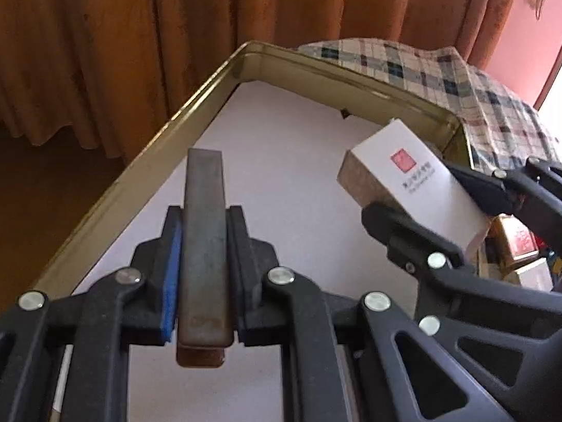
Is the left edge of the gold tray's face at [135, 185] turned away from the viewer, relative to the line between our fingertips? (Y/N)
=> N
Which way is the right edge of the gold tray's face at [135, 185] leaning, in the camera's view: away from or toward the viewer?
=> away from the viewer
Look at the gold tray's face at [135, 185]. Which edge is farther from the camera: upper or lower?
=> the lower edge
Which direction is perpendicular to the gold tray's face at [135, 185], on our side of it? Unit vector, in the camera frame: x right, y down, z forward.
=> [0.92, 0.38, -0.03]
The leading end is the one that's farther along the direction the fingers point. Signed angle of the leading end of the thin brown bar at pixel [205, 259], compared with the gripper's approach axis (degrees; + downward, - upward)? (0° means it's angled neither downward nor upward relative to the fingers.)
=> -21
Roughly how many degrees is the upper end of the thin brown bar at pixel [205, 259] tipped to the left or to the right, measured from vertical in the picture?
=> 1° to the left
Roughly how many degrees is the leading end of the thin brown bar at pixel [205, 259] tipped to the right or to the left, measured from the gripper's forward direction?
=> 0°
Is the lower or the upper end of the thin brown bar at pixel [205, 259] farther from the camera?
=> the upper end
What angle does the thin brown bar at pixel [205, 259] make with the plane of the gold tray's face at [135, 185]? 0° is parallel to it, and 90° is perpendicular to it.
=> 29°
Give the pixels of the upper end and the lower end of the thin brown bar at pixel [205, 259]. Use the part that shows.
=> [203, 149] and [206, 368]
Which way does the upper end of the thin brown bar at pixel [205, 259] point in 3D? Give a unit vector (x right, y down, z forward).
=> [-0.18, -0.76, 0.62]
